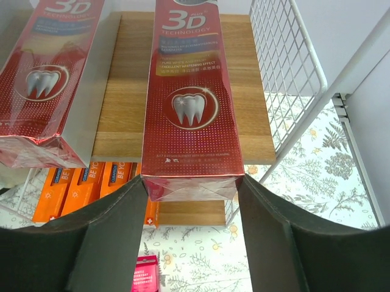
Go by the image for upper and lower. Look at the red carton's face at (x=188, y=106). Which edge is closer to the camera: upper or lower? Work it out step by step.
Normal (right, down, forward): (-0.01, -0.50, -0.87)
Result: Lower.
